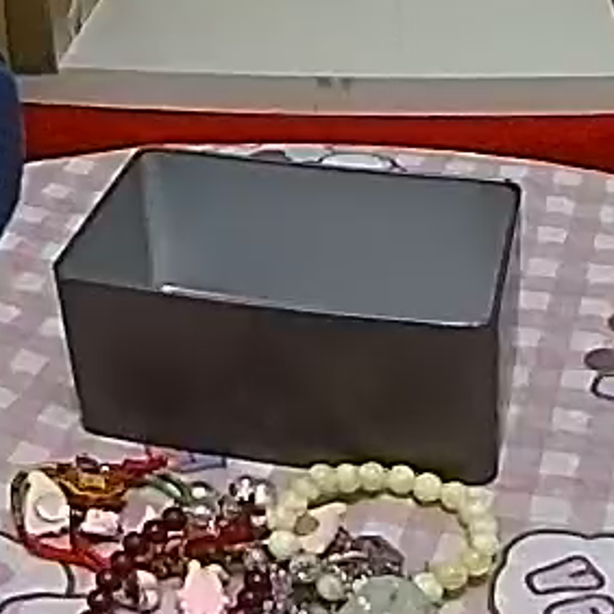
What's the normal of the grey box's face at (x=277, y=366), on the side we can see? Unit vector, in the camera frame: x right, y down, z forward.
x=-0.22, y=0.56, z=-0.80
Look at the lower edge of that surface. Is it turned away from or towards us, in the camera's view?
away from us
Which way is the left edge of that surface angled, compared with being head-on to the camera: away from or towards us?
away from us
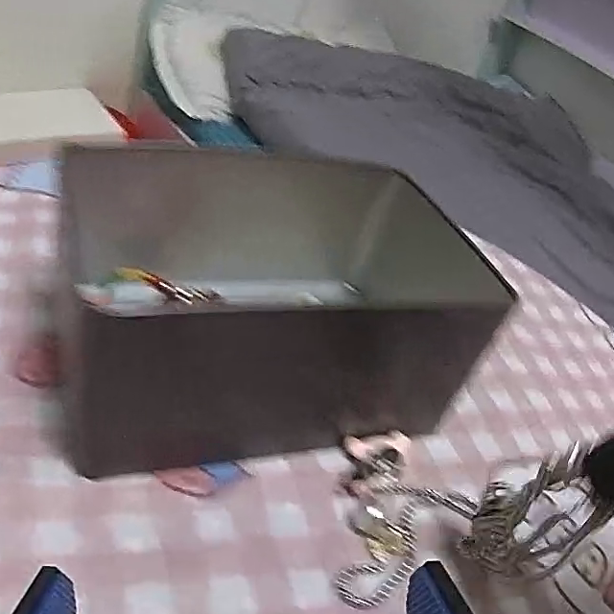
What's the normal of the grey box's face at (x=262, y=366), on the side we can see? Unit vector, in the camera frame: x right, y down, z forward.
x=0.37, y=0.64, z=-0.67
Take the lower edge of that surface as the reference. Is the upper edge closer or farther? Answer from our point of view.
closer
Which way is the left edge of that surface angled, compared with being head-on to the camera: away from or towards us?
towards us
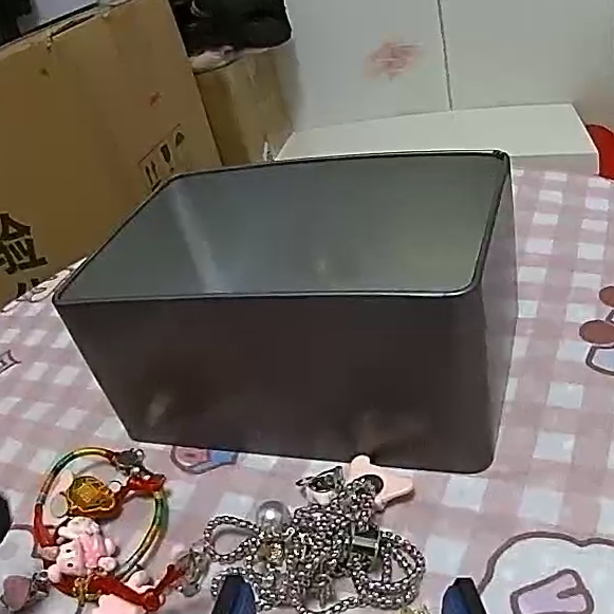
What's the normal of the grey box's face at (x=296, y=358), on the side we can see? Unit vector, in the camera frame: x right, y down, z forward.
x=-0.32, y=0.59, z=-0.74
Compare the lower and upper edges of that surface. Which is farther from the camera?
the lower edge
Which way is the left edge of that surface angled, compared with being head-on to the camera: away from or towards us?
away from us
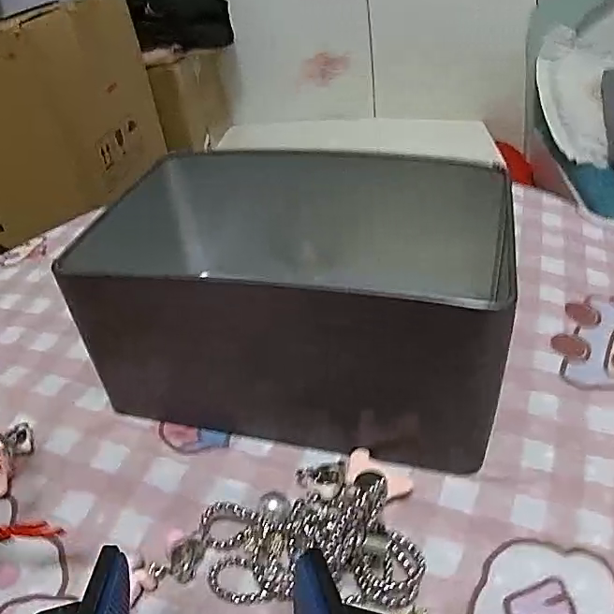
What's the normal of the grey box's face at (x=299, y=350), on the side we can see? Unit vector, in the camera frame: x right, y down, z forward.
x=-0.26, y=0.59, z=-0.76
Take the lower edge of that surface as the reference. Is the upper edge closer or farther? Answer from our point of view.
closer
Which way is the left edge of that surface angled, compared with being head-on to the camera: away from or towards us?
away from us
